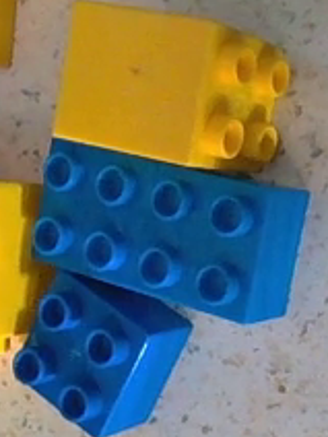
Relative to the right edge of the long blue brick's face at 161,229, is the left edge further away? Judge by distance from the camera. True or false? True
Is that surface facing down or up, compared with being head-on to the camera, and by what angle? Down by 3°
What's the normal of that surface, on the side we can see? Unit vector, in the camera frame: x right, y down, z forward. [-0.57, 0.03, -0.82]
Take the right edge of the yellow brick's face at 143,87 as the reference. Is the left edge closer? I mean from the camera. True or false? False
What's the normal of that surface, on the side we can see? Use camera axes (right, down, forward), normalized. [-0.57, 0.01, -0.82]
